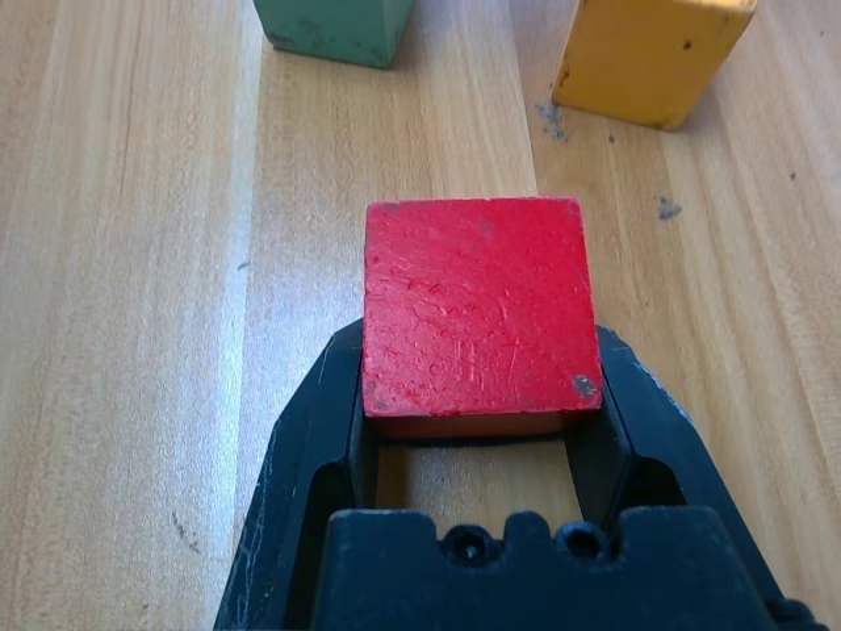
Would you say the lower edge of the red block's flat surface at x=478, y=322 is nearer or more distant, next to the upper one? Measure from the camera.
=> Nearer
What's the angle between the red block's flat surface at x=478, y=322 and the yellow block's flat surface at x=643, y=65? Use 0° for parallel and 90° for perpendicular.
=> 90 degrees
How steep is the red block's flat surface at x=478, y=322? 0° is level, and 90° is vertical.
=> 1 degree
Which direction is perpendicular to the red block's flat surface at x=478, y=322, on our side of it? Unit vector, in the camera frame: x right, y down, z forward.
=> (0.00, -0.32, -0.95)
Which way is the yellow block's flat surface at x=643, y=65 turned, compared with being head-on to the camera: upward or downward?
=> Downward
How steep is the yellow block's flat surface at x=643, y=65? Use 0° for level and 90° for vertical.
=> 89 degrees
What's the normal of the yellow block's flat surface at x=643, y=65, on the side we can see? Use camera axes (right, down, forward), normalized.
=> (-0.29, 0.91, -0.31)
